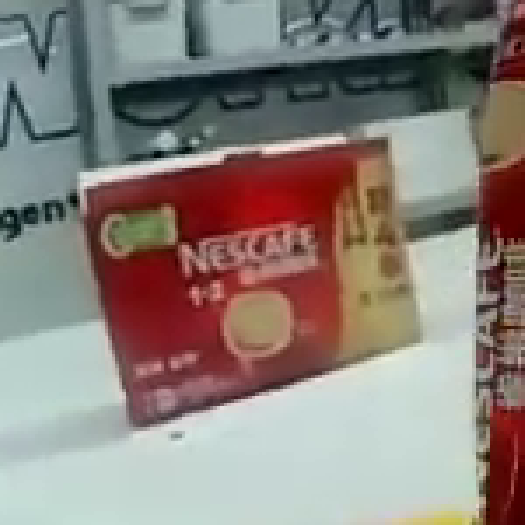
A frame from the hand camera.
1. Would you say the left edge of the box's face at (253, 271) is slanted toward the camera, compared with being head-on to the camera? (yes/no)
yes
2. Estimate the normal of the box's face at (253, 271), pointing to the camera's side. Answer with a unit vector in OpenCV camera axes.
[0.33, 0.08, -0.94]
